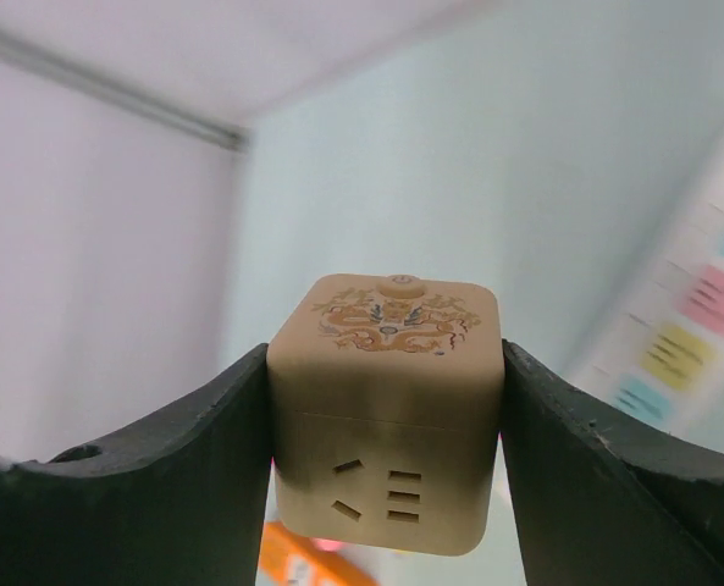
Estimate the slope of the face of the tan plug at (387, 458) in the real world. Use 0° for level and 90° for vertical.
45 degrees

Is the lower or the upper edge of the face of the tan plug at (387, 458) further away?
Lower

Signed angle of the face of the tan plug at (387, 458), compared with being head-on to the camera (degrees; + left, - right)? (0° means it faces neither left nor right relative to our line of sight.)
11

